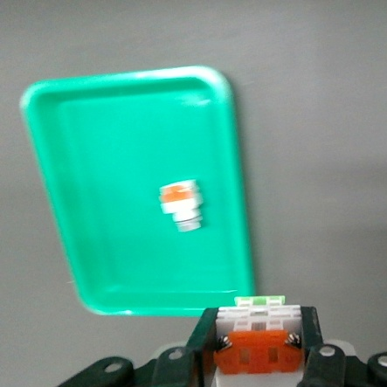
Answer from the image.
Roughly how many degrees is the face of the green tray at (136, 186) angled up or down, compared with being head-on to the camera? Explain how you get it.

Normal (right, down, forward): x=-0.35, y=0.26, z=-0.90
Result: down by 17 degrees

